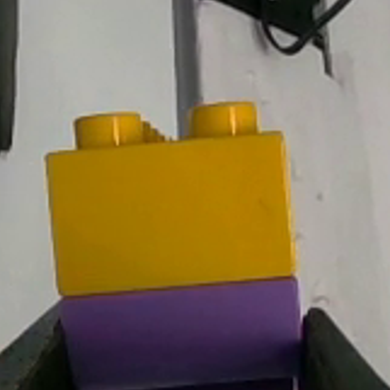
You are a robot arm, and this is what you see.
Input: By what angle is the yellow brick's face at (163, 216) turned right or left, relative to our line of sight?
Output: 3 deg left
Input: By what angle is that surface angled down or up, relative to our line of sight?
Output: 3 deg down
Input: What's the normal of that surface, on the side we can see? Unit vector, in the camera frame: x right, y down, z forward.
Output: [-0.01, 0.03, -1.00]
